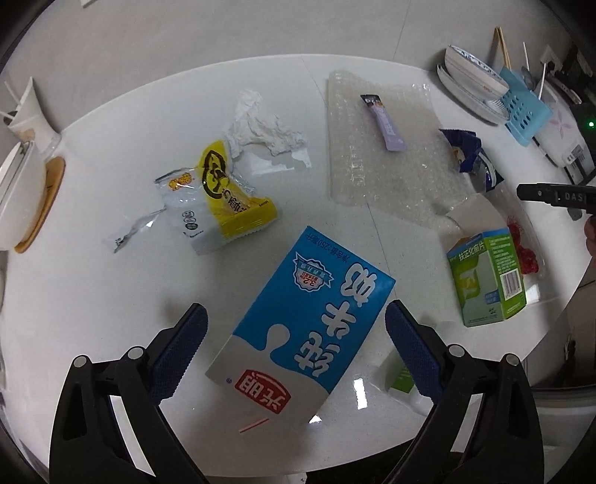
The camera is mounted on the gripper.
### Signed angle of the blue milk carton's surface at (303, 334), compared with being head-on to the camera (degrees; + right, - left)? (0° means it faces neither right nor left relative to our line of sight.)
4

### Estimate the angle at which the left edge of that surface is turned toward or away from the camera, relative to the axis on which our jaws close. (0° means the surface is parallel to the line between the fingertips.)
Toward the camera by 2°

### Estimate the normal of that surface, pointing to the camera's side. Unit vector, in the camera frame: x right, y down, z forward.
(0.05, -0.34, -0.94)

